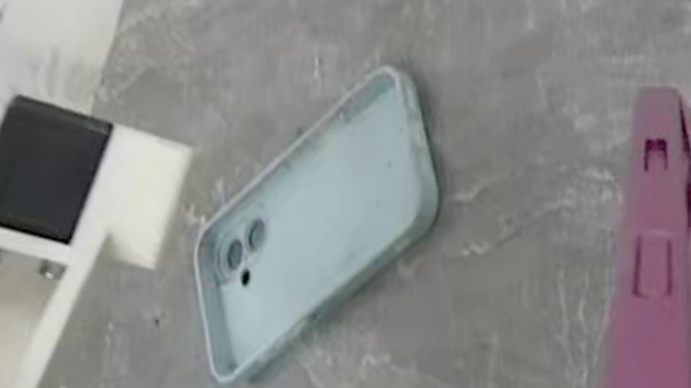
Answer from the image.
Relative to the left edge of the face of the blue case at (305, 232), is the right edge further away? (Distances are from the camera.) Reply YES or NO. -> NO
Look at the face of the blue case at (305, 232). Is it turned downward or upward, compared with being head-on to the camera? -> Up.
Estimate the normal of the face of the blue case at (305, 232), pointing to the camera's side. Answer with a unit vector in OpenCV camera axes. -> [-0.79, -0.19, -0.58]
